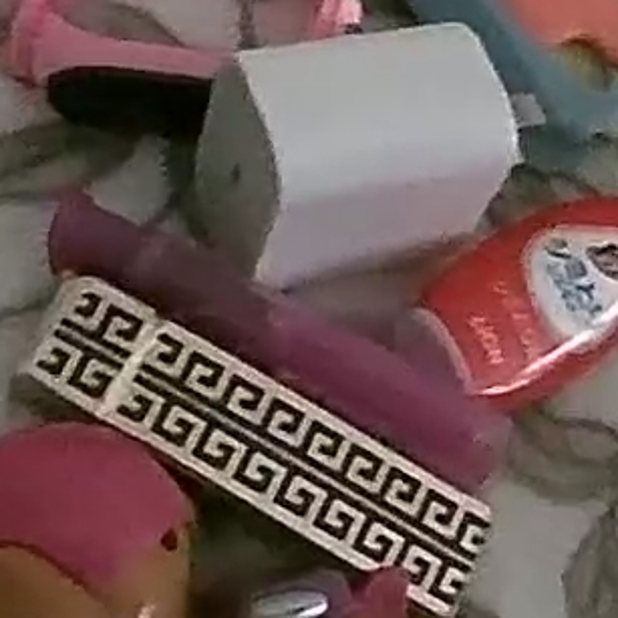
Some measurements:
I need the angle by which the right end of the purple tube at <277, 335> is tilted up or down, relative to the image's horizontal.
Down by 29°

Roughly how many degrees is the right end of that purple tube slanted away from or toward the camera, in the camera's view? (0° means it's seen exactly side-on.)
Away by 4°

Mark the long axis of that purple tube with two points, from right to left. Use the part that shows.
<500, 462> and <49, 212>

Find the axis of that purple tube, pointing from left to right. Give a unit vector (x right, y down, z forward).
x=0.88, y=0.47, z=0.07

